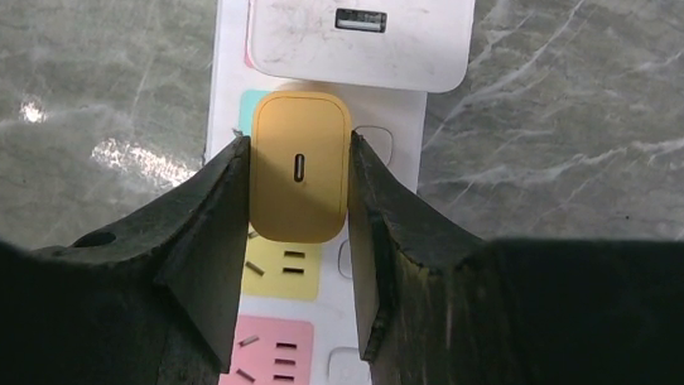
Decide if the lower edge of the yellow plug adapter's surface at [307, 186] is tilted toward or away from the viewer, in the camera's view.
away
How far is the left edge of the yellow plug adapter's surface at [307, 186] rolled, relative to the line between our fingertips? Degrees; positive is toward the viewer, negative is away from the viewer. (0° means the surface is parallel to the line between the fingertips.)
1
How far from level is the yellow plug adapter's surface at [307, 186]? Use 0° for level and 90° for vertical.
2°
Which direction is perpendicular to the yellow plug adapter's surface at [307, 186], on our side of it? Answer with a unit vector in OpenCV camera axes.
(0.05, 0.30, -0.95)
